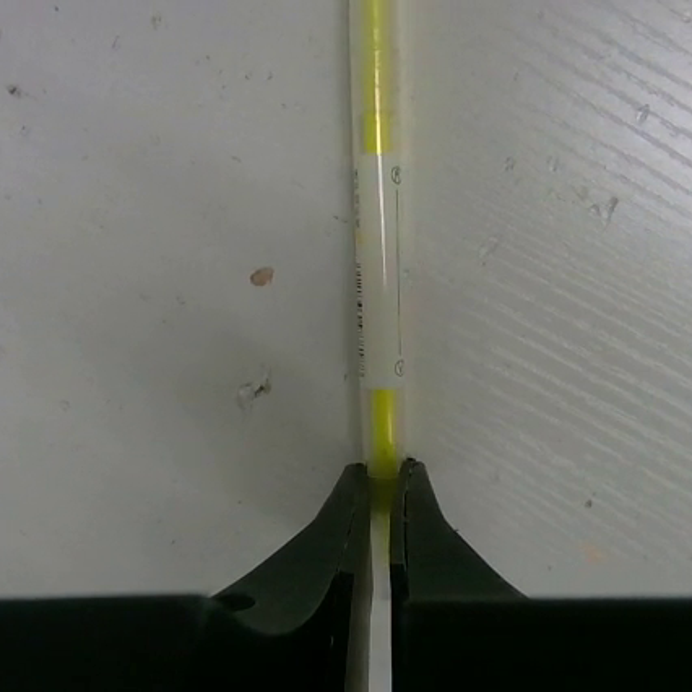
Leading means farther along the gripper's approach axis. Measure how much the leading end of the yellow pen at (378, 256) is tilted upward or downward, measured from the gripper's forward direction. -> Up by 52 degrees
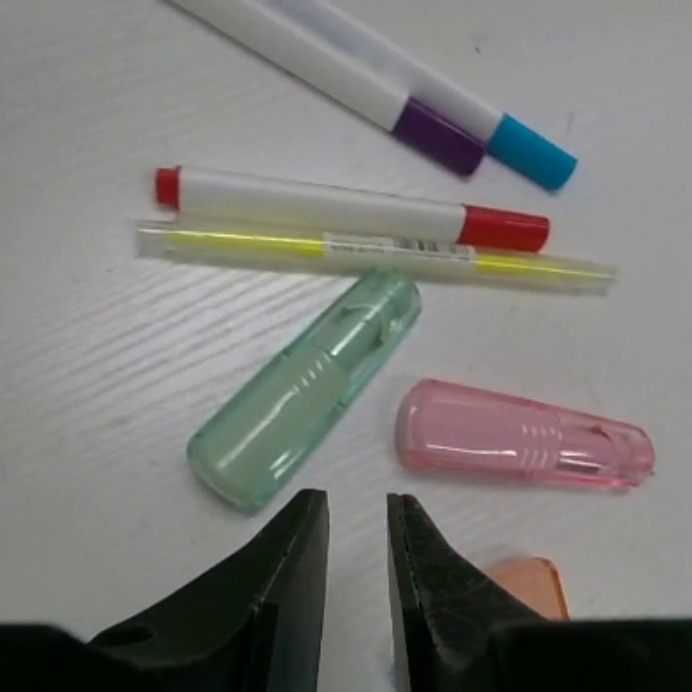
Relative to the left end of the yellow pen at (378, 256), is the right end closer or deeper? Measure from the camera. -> Deeper
